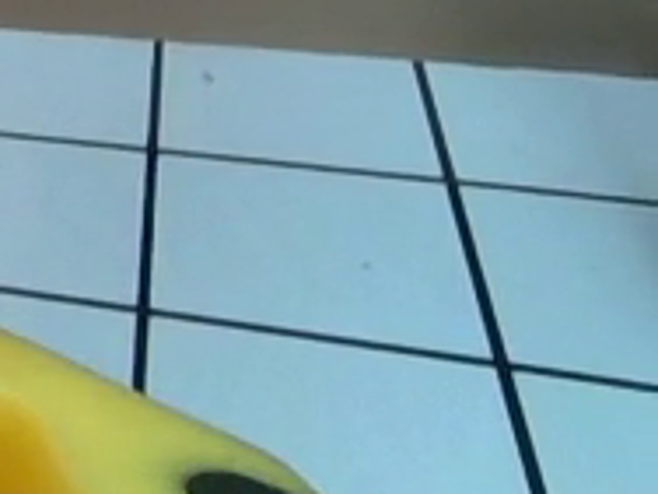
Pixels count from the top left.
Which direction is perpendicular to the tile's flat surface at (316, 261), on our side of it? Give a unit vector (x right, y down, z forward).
x=0.10, y=-0.82, z=-0.56
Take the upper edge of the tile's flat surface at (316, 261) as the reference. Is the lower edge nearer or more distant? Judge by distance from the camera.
nearer
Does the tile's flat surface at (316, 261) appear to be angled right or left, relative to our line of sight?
right
